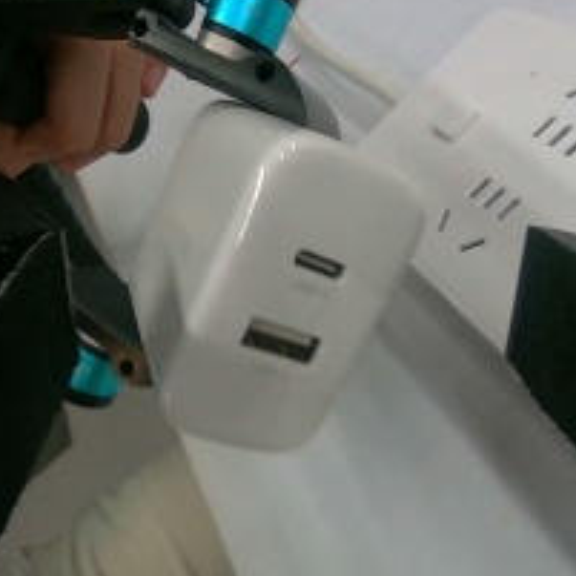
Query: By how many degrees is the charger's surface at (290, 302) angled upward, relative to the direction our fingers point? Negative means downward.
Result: -3
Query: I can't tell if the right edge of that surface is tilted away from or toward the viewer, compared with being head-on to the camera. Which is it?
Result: Away from the viewer
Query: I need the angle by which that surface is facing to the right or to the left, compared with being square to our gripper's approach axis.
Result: To the right by 6°
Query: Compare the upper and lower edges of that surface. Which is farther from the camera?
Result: The lower edge
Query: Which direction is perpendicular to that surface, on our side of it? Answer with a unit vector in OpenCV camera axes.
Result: [0.18, 0.33, -0.93]
